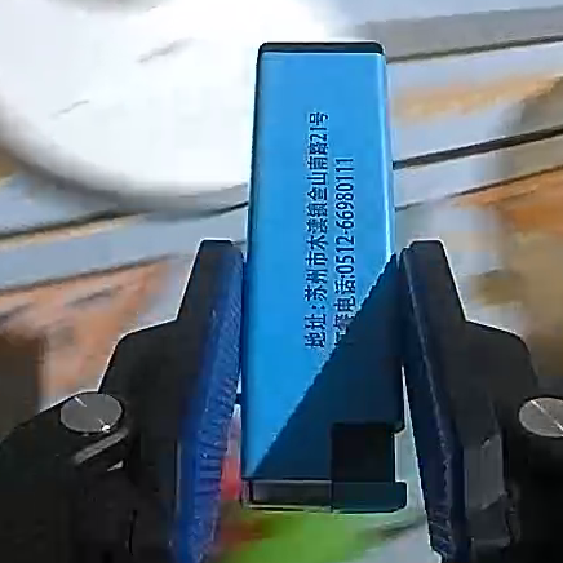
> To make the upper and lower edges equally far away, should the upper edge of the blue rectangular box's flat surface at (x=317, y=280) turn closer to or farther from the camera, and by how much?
Turn it closer to the camera by 17°
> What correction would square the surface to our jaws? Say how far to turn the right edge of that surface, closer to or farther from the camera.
Turn it closer to the camera by 1°
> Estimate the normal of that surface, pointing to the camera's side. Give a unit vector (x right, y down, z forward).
x=-0.01, y=-0.29, z=-0.96
